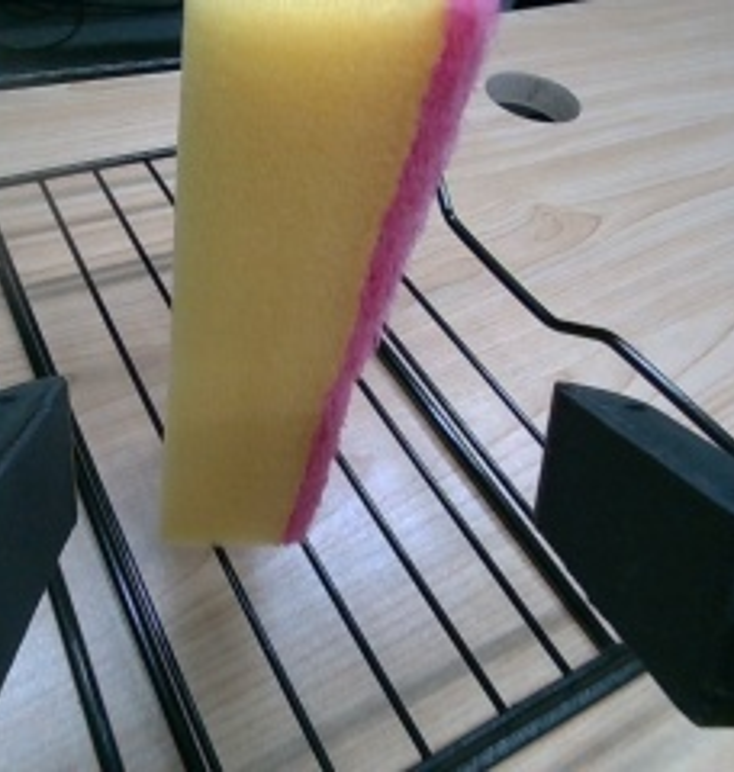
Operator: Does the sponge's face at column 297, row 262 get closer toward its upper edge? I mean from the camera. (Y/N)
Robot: Y
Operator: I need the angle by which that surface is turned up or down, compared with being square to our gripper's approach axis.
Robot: 30 degrees down
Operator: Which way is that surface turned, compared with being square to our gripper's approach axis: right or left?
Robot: left
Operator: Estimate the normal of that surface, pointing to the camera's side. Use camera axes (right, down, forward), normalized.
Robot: x=-0.06, y=0.73, z=-0.68
